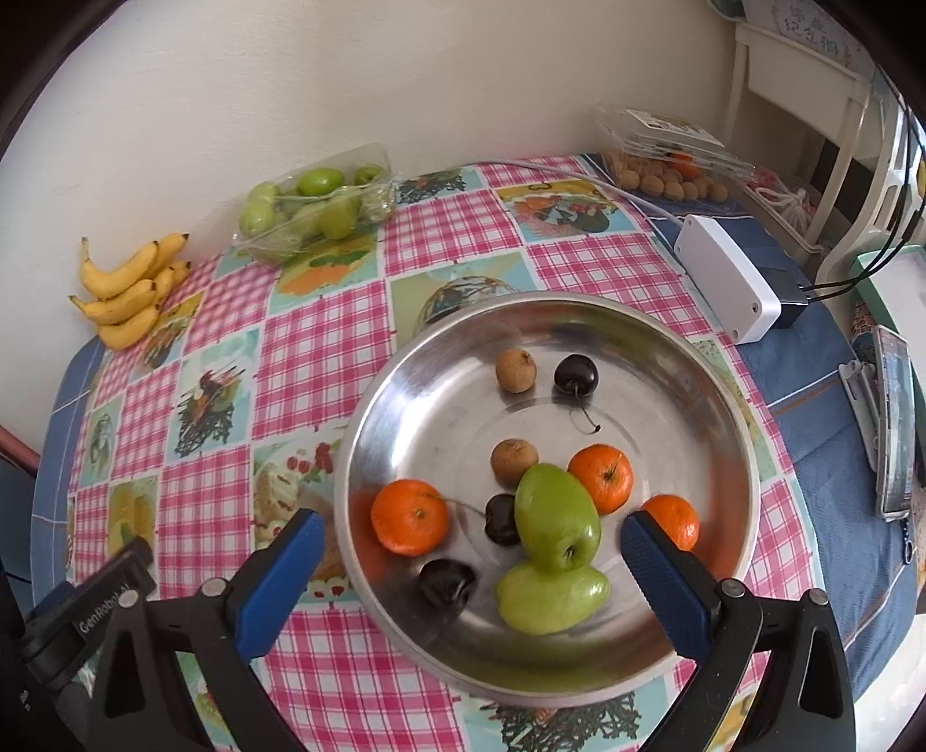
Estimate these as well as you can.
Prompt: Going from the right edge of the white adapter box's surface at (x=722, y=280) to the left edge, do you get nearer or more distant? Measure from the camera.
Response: more distant

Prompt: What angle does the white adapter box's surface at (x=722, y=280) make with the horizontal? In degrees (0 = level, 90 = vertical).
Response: 83°

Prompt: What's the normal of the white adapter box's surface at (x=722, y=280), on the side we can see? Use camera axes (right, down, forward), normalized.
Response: [-0.99, 0.13, -0.05]

